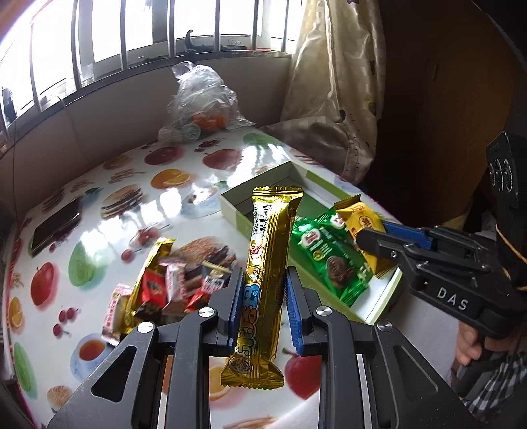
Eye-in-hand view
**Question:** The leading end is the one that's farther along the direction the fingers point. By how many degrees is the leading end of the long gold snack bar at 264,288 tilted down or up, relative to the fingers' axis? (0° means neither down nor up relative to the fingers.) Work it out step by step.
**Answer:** Ends: upper 274,185; lower 251,389
Axis, lower to upper (right, down, forward): (0.11, -0.86, 0.49)
Fingers: (-0.02, -0.23, 0.97)
Result: Up by 47 degrees.

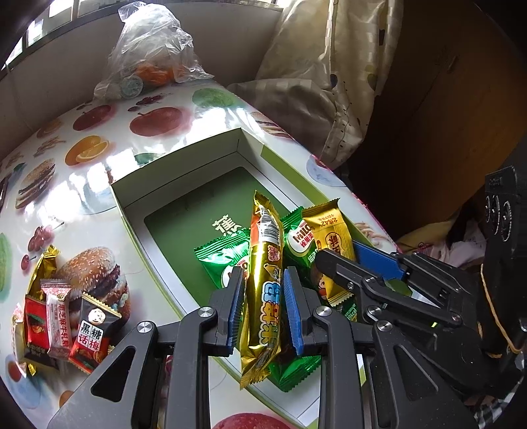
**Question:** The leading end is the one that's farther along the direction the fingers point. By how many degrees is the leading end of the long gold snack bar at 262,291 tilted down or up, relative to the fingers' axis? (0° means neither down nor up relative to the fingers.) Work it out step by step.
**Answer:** Ends: upper 268,192; lower 255,389
Axis, lower to upper (right, down, forward): (0.06, -0.80, 0.60)
Fingers: (-0.02, -0.23, 0.97)
Result: Up by 40 degrees.

